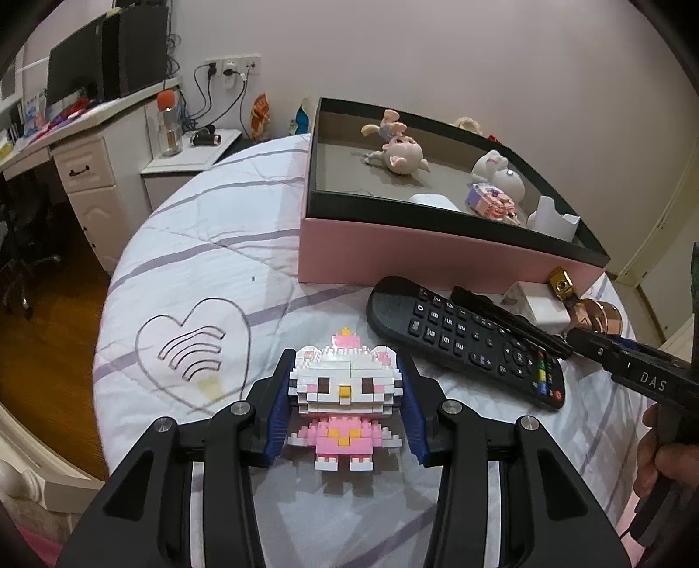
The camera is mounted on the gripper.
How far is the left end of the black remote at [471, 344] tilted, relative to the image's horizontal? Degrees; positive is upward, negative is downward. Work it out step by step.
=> Ends: left [370, 294]; right [569, 393]
Result: 26
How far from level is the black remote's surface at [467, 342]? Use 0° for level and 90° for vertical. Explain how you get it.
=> Normal (right, down, forward): [0.23, -0.64, -0.74]
Up: [0.18, -0.63, -0.75]
Result: 3 degrees
